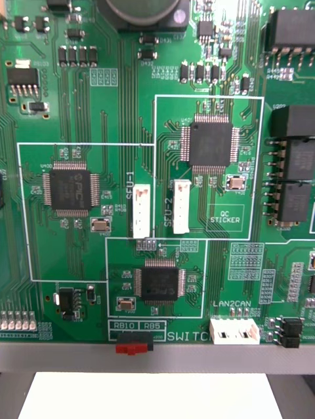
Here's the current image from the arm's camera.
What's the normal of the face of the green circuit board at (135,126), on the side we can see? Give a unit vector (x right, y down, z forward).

(0.02, 0.23, -0.97)

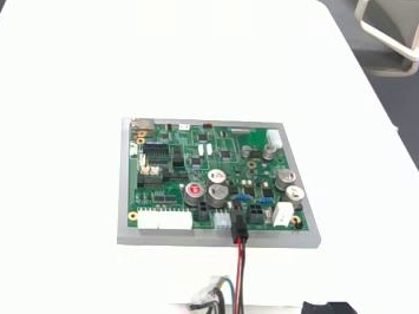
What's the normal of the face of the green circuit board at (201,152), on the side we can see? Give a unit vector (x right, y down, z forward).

(0.15, -0.68, -0.72)

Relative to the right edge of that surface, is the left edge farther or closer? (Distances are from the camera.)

Closer

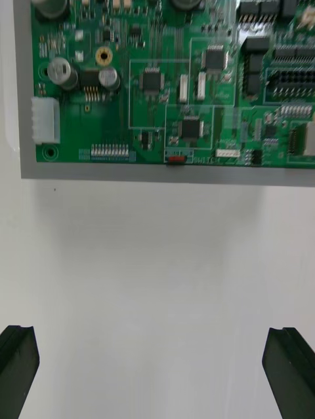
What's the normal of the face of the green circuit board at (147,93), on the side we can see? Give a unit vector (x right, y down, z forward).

(-0.06, 0.15, -0.99)

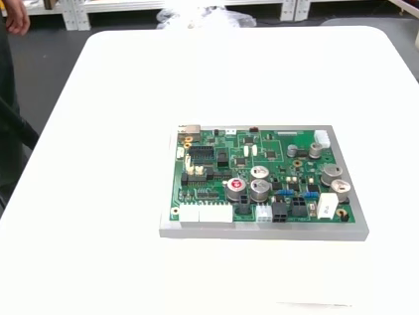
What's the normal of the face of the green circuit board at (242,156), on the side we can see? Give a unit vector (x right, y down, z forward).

(0.00, -0.76, -0.65)

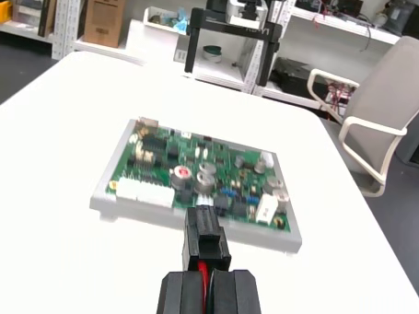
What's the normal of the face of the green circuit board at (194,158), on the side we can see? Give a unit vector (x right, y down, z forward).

(0.27, -0.82, -0.50)

